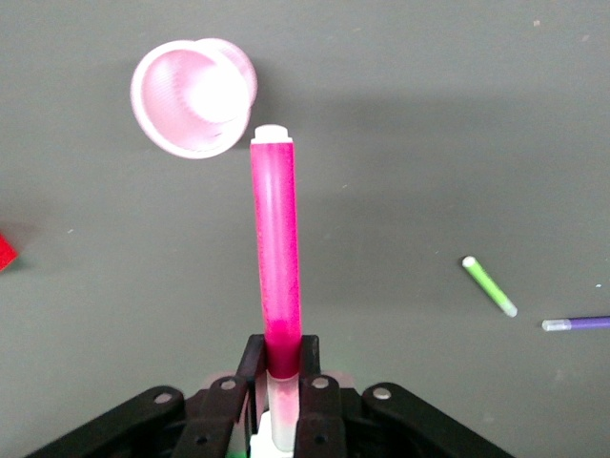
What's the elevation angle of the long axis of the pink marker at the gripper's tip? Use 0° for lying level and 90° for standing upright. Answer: 19°
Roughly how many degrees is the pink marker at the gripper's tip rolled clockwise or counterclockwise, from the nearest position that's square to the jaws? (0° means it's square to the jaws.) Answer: counterclockwise by 1°
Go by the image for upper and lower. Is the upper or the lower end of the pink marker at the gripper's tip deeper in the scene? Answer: the lower end
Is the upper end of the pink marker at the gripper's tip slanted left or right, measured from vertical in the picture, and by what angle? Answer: left by 3°
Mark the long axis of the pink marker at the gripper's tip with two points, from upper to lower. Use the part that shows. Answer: x=271, y=125 and x=288, y=450
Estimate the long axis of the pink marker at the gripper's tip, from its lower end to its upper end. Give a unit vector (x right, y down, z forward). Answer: x=-0.03, y=-0.98, z=-0.20
